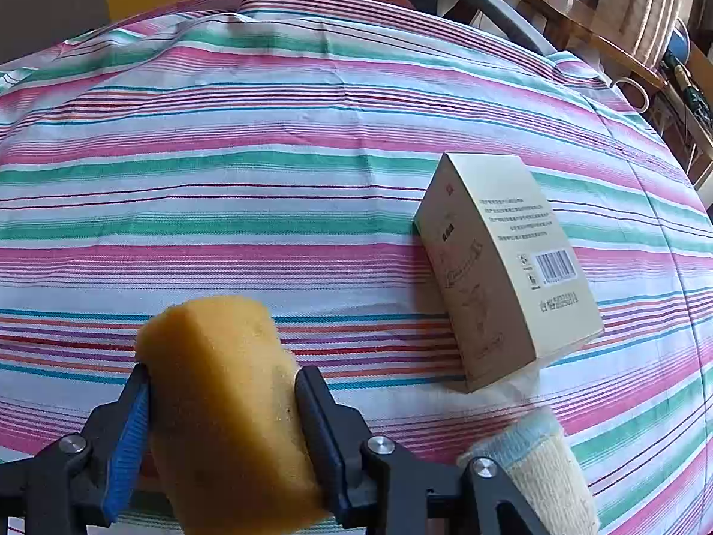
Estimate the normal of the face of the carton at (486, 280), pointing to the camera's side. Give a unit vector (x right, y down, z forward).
[-0.94, 0.11, -0.34]

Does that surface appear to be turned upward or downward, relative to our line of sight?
downward

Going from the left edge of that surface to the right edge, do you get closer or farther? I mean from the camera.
closer

